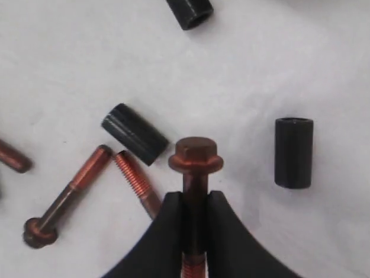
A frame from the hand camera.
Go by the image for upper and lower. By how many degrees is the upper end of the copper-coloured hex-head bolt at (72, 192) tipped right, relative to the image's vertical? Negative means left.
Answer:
40
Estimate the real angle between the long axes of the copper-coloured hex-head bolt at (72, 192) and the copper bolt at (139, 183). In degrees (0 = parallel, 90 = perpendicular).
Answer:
73°.
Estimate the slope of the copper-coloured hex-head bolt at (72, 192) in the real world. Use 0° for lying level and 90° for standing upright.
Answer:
4°.
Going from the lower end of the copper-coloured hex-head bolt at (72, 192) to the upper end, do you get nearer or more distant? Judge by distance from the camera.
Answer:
Nearer.
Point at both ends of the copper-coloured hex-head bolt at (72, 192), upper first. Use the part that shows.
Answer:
(109, 147) and (28, 245)
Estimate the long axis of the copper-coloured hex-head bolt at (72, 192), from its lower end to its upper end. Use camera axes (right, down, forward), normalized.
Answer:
(0.64, -0.74, -0.20)
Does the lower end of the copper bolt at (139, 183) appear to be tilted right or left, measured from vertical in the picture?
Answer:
Right.
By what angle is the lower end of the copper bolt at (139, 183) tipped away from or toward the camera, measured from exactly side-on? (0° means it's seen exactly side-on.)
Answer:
5° away from the camera.
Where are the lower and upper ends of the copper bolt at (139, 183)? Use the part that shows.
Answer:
(158, 215) and (120, 152)
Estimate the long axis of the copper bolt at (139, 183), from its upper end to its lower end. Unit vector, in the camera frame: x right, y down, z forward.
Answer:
(0.53, 0.85, 0.04)
